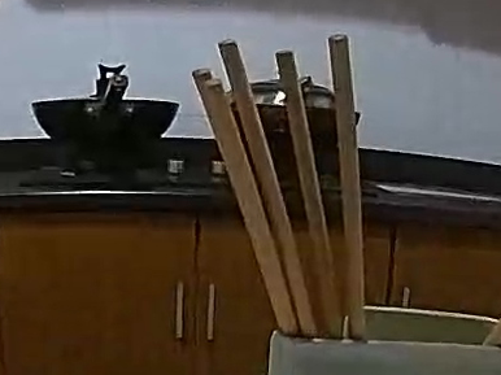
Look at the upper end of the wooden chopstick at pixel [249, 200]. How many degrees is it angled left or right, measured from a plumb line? Left by 20 degrees
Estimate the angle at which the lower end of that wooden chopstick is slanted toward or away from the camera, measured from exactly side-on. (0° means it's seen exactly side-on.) Away by 23 degrees
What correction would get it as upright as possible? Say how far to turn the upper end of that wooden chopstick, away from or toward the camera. Turn it away from the camera by 20 degrees
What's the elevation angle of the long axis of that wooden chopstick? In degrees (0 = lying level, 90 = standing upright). 63 degrees
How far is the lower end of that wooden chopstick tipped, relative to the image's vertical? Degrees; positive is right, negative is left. 18
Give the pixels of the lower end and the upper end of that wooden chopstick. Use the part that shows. [290, 335] and [203, 67]
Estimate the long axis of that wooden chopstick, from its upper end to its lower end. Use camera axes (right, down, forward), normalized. (0.27, 0.89, 0.37)
